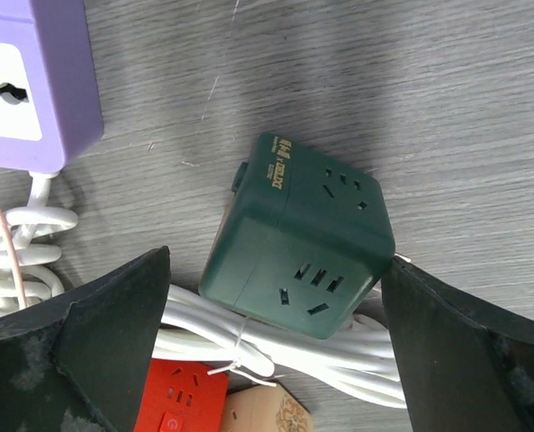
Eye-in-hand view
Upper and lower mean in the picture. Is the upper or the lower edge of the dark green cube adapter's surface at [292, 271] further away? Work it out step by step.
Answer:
Normal (right, down, forward): (-0.08, 0.53, -0.85)
Result: lower
